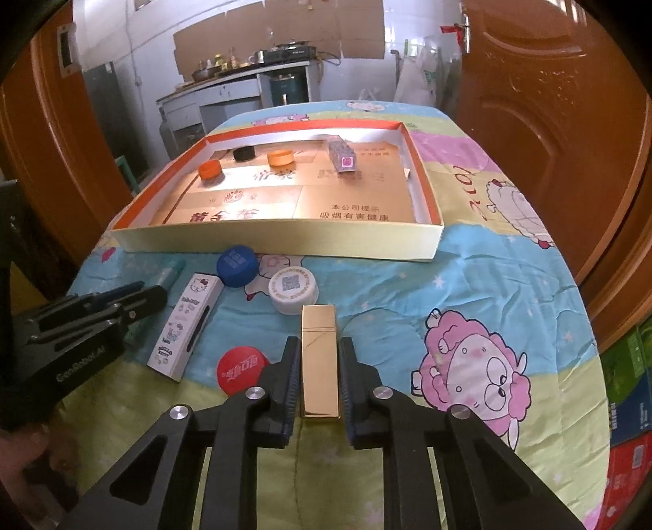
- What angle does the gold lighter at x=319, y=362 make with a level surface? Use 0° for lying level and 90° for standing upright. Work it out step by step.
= Ends: upper x=317, y=304; lower x=321, y=419
Axis, lower to upper (right, down, forward): (-0.05, -0.76, 0.64)
Up: (-0.07, -0.66, -0.75)
Result: 2°
